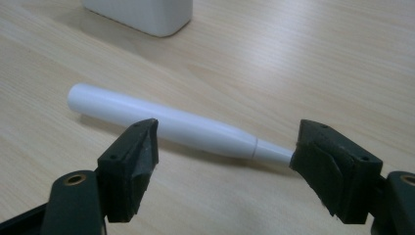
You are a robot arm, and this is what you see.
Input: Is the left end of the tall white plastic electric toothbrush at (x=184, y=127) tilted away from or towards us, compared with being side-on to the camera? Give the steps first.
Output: Ends: left (x=69, y=92); right (x=290, y=159)
Axis, right to left (right, down, forward): [-0.95, -0.28, 0.14]
Result: Away.
